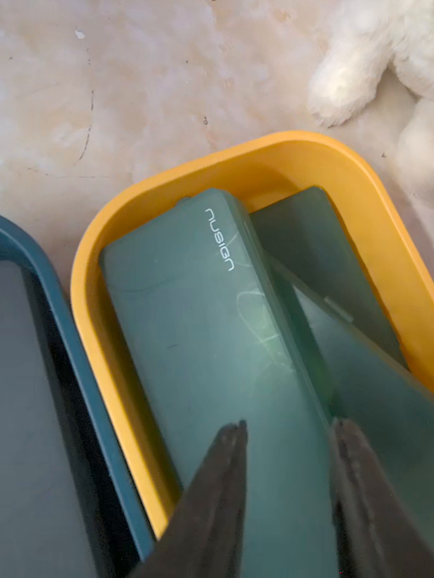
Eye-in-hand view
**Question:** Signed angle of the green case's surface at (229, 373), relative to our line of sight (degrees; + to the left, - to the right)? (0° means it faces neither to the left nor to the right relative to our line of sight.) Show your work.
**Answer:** Normal (right, down, forward): (-0.11, 0.00, -0.99)
Result: 4

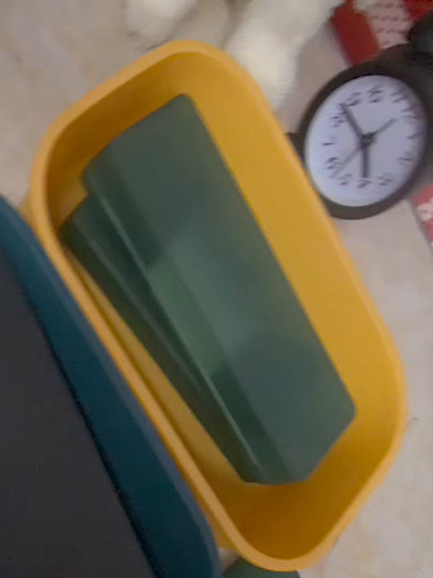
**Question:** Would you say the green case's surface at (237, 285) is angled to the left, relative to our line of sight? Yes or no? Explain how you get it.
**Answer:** Normal (right, down, forward): (0.65, -0.30, -0.69)
Result: no

